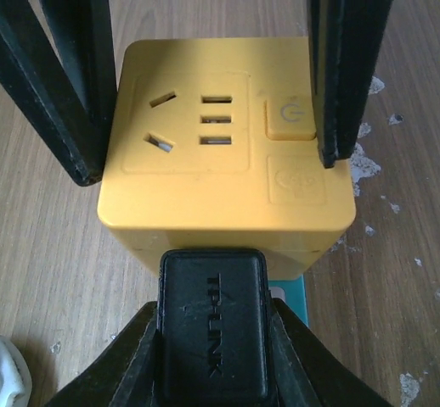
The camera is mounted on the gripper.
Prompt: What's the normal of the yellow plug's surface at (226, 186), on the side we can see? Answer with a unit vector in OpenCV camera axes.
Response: [-0.03, -0.39, -0.92]

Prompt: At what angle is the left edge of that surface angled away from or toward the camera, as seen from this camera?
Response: Away from the camera by 1°

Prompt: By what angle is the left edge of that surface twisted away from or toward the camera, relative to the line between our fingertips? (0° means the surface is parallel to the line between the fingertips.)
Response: Away from the camera by 2°

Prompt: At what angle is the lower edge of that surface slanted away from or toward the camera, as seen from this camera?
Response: Toward the camera by 26°

